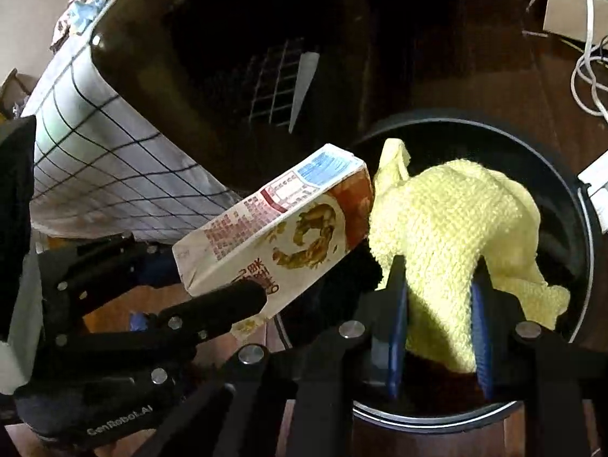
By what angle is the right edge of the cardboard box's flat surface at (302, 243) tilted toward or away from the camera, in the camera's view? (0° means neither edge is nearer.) Away by 32 degrees
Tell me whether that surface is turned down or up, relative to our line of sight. Down
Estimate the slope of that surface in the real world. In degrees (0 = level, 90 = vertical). 75 degrees
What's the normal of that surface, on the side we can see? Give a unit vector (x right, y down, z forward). [0.48, 0.40, -0.78]
